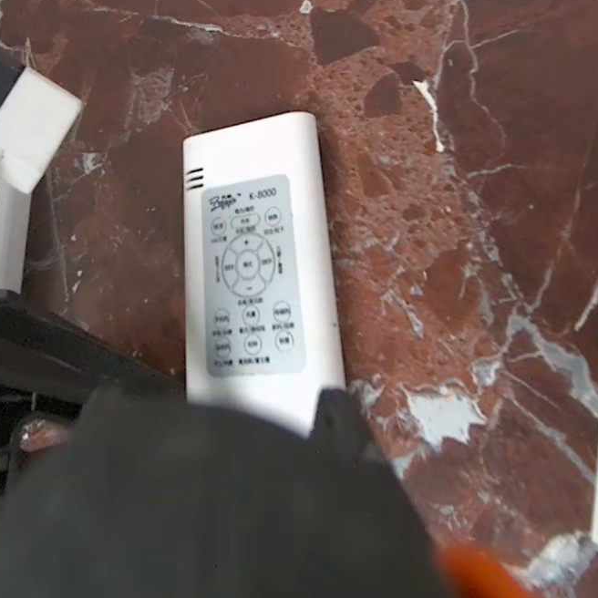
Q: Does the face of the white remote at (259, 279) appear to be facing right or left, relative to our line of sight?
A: left
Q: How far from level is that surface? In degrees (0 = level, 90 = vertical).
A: 1°
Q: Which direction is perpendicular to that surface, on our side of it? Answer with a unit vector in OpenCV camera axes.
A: [-0.33, -0.10, -0.94]
